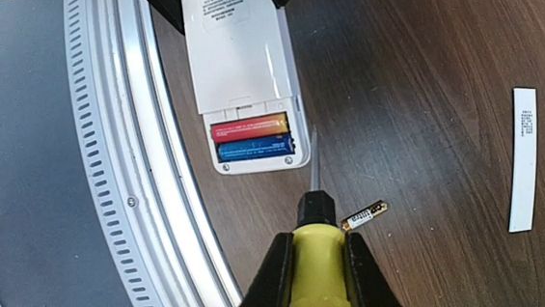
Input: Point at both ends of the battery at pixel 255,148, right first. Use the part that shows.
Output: 293,143 and 218,153
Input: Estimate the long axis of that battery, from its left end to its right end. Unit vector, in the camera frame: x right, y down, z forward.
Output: [0.90, -0.12, -0.41]
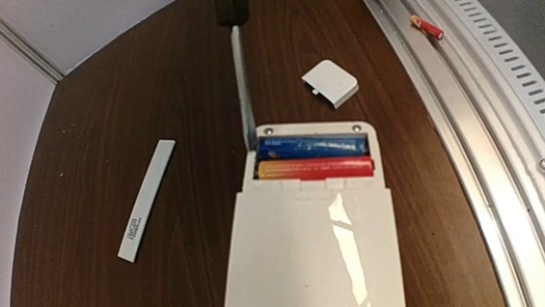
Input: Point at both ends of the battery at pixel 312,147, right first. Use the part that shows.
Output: 367,146 and 256,148
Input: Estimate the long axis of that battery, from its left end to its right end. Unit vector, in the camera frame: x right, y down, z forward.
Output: [1.00, -0.02, -0.09]
